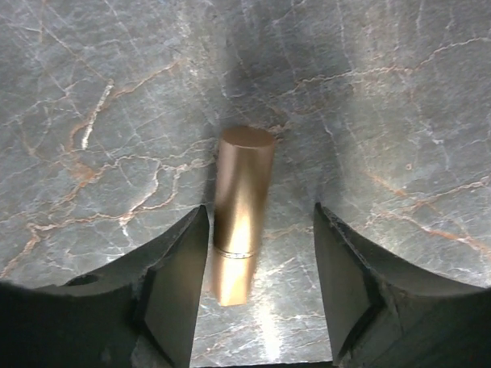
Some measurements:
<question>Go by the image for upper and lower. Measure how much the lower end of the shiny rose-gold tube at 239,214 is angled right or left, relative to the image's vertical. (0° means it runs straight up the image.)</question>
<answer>left by 7 degrees</answer>
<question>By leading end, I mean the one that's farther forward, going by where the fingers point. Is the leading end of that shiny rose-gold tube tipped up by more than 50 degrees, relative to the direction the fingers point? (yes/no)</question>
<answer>yes</answer>
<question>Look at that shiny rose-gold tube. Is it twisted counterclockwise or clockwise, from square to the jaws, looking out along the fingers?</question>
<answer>clockwise</answer>
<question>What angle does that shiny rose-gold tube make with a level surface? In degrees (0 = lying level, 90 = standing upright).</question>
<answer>0 degrees</answer>
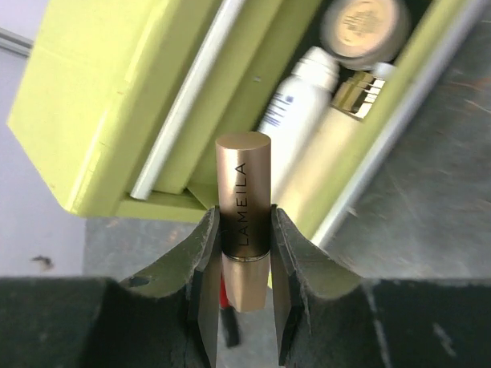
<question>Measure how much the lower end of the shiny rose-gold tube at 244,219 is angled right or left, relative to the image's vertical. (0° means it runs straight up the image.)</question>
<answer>right by 1 degree</answer>
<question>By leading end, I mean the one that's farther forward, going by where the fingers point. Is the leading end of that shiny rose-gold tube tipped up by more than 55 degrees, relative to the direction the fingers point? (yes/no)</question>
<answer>yes</answer>
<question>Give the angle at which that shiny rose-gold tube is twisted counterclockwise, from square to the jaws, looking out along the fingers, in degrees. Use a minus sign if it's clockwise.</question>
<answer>1</answer>
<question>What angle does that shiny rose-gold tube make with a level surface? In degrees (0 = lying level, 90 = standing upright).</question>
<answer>27 degrees</answer>
